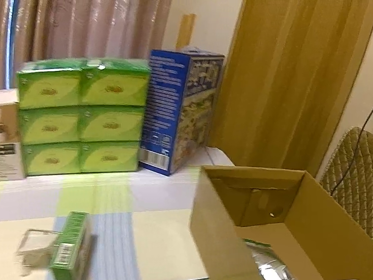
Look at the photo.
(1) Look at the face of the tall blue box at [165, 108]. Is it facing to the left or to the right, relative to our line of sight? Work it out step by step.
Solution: Normal (right, down, forward): (-0.35, 0.30, -0.89)
Result: left
